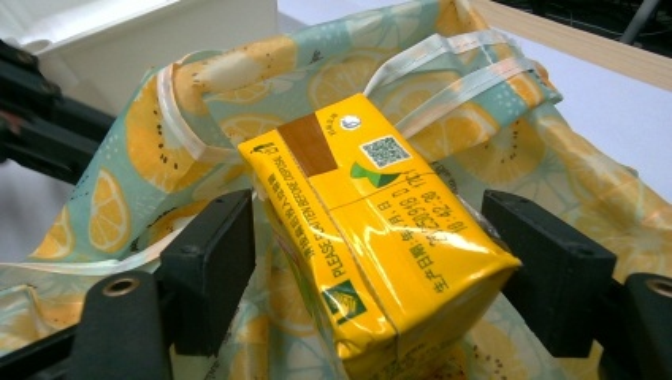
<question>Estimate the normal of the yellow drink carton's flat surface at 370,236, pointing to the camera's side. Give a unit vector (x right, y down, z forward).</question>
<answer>(-0.05, -0.52, -0.85)</answer>
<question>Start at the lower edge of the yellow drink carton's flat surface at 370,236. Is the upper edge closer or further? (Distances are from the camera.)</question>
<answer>further</answer>
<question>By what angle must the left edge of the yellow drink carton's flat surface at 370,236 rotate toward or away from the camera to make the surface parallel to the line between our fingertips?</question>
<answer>turn it toward the camera by 4°</answer>
